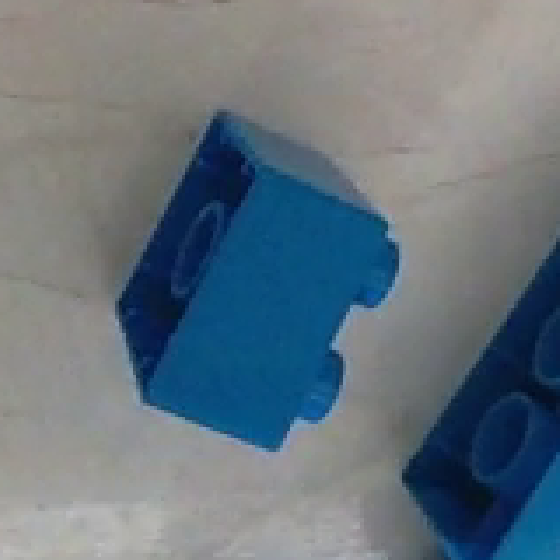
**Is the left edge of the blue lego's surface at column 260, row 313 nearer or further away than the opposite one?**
Nearer

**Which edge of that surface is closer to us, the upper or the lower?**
Upper

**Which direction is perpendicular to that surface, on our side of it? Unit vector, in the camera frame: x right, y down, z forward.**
x=0.18, y=0.33, z=-0.92

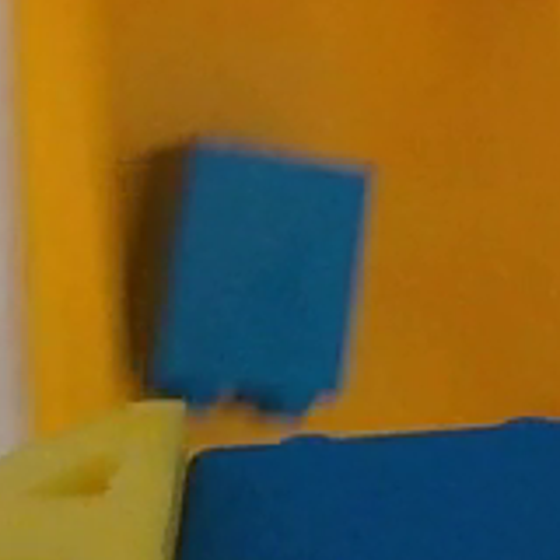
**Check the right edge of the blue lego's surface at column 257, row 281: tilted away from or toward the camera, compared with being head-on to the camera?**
Away

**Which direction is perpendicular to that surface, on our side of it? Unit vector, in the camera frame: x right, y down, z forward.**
x=0.35, y=0.06, z=-0.94

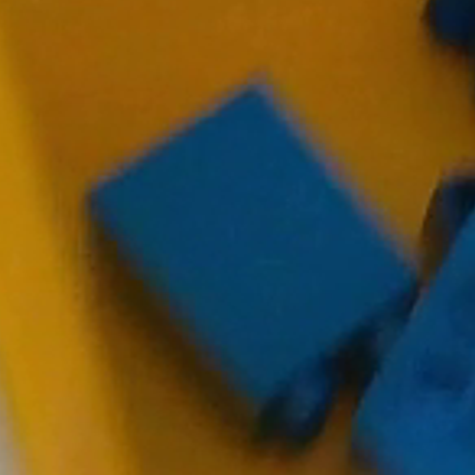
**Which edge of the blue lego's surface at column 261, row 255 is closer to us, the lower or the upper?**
Lower

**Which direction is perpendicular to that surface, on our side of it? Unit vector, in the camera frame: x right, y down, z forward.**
x=0.04, y=-0.41, z=-0.91

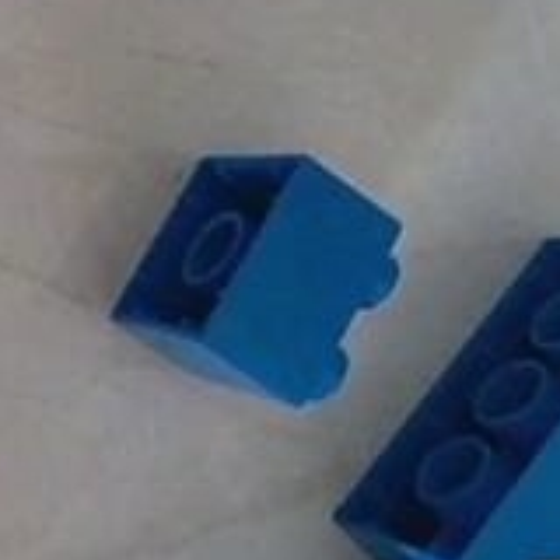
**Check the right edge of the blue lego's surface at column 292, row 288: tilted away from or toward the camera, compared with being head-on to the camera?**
Away

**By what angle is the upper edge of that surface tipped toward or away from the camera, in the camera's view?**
Toward by 5°

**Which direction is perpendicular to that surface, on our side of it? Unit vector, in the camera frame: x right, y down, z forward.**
x=0.48, y=0.07, z=-0.88

